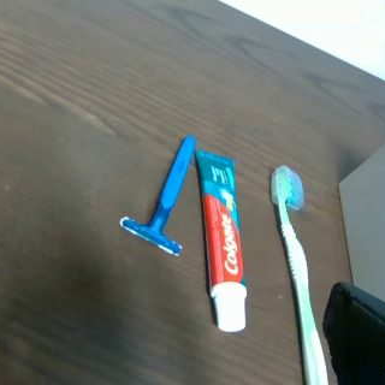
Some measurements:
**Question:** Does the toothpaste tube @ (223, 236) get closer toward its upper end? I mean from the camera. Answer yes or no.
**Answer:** No

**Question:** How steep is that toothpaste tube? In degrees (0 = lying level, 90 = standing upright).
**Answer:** 0°

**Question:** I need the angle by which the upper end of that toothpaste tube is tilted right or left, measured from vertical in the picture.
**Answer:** 5° left

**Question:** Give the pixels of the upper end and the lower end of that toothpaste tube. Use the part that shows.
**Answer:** (215, 149) and (231, 331)

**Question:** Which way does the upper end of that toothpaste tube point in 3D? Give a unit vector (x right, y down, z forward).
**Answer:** [-0.02, -0.78, 0.63]

